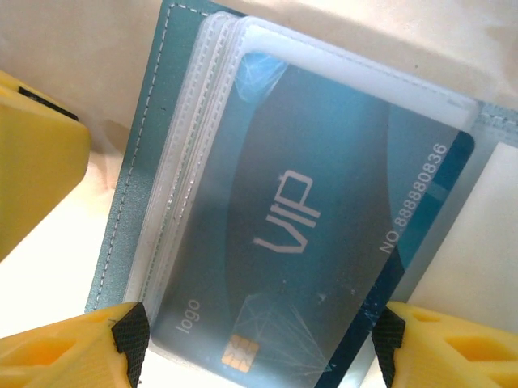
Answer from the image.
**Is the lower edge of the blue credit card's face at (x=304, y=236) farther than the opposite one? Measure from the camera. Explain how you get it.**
Normal (right, down, forward): (-0.13, 0.23, -0.96)
Result: Yep

